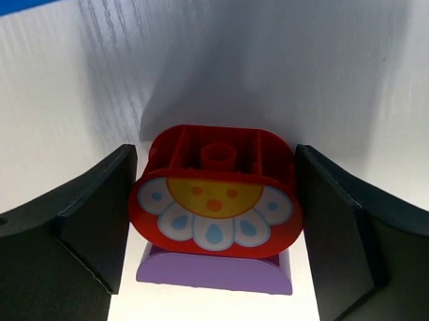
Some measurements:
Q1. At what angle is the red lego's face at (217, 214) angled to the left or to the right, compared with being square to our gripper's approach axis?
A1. To the left by 6°

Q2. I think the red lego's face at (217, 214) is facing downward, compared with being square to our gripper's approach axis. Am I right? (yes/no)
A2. No

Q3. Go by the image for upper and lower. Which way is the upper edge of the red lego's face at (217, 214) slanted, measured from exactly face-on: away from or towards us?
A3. Towards us

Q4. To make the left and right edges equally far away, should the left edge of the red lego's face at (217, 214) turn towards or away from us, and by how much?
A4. Turn it towards us by 7°

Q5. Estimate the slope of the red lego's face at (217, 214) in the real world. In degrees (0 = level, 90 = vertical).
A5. 3°

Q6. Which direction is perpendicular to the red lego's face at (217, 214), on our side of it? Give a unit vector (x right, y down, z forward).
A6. (-0.11, 0.54, -0.83)

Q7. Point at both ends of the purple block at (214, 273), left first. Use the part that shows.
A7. (138, 265) and (291, 280)

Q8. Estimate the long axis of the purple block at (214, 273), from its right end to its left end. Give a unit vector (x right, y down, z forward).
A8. (-0.99, -0.07, 0.08)

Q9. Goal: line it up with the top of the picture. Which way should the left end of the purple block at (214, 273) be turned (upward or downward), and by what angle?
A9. Turn it downward by 5°

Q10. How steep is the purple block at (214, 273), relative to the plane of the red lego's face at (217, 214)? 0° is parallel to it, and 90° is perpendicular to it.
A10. 0°

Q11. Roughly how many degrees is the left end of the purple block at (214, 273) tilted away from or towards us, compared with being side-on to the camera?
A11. Away from us by 3°

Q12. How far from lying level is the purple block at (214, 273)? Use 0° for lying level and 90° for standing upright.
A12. 1°

